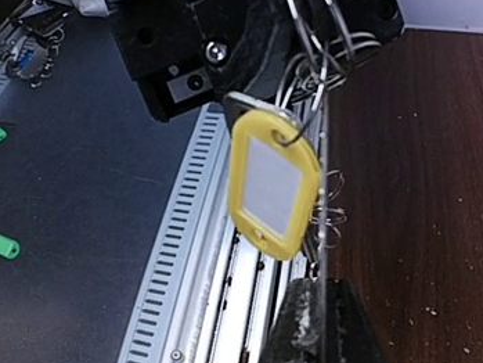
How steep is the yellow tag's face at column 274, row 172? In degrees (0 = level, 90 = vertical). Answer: 68 degrees
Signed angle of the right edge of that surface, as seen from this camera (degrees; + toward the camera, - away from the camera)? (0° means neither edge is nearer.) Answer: 50
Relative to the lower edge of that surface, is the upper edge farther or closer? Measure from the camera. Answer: Closer
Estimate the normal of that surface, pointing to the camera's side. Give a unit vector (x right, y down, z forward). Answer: (-0.78, 0.26, -0.56)
